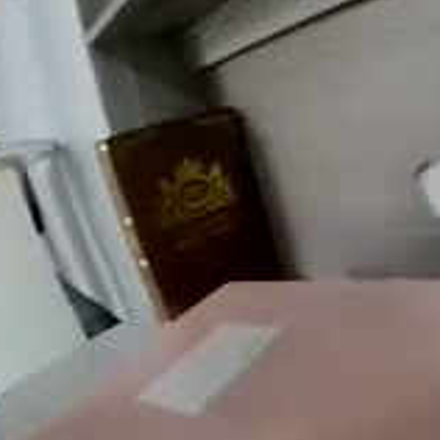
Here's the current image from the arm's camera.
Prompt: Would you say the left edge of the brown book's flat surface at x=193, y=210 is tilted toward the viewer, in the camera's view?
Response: yep

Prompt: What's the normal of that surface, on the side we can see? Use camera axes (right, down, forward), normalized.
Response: x=0.44, y=0.05, z=-0.90

